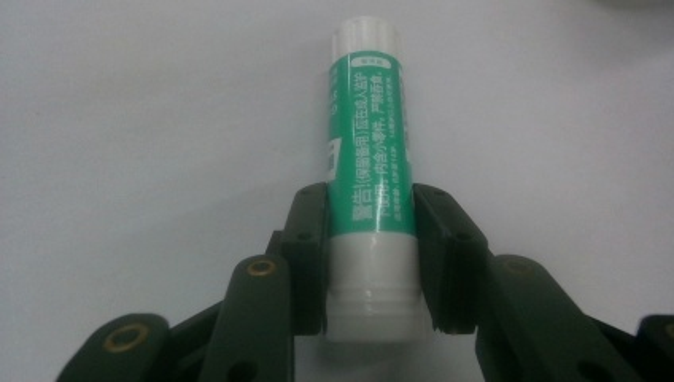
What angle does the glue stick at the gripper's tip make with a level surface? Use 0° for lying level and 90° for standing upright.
1°

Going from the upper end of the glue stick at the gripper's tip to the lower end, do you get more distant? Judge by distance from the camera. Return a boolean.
false

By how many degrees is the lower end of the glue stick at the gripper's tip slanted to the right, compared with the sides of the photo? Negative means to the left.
1

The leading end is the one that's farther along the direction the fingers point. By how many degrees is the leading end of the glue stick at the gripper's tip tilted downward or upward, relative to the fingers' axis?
55° up

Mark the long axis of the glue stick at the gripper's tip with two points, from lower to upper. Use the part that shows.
[374, 342] and [367, 17]

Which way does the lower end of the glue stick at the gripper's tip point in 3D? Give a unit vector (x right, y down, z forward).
[-0.01, 0.95, -0.30]

